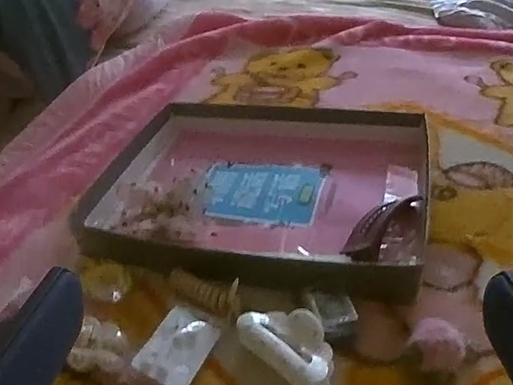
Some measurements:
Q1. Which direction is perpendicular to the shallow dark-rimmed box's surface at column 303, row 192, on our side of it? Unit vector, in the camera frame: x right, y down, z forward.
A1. x=-0.12, y=-0.78, z=-0.61

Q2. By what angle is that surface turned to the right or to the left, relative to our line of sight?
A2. 6° left

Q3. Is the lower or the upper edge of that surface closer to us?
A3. Lower

